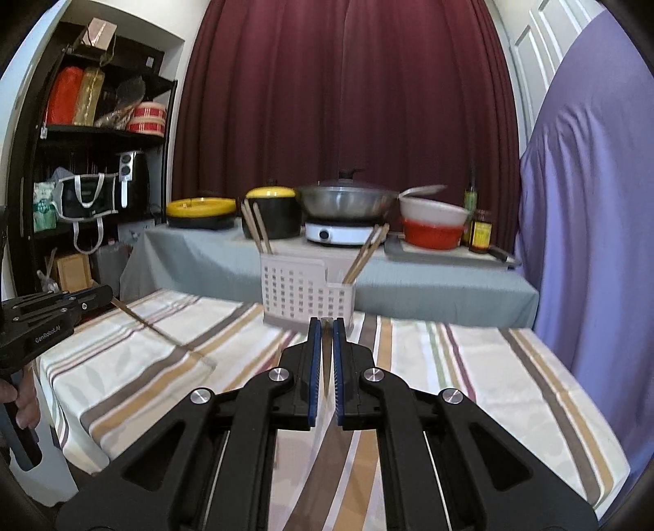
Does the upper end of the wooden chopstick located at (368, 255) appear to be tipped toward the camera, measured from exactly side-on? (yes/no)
Yes.

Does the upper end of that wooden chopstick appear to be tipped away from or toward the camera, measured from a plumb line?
Toward the camera.

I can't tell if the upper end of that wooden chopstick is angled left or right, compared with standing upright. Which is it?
Right.

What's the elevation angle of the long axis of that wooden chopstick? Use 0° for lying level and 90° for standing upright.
51 degrees.

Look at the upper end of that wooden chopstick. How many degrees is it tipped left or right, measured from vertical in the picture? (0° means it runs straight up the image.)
Right by 35 degrees.

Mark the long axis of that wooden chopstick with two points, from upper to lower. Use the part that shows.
(389, 224) and (347, 285)

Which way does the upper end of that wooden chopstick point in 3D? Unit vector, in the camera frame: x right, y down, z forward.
[0.33, -0.61, -0.72]

